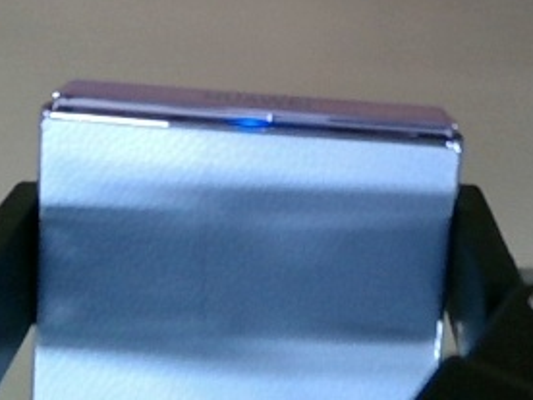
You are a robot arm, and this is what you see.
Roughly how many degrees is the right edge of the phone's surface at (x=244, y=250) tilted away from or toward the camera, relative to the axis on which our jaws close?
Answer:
1 deg toward
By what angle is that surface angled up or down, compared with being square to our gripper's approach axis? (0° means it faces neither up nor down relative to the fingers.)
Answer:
0 deg
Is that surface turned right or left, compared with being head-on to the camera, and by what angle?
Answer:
5 deg left
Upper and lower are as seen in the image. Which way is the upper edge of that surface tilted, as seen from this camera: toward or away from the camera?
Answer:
Toward
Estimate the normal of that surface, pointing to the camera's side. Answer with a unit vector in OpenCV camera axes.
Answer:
x=-0.05, y=0.44, z=-0.90
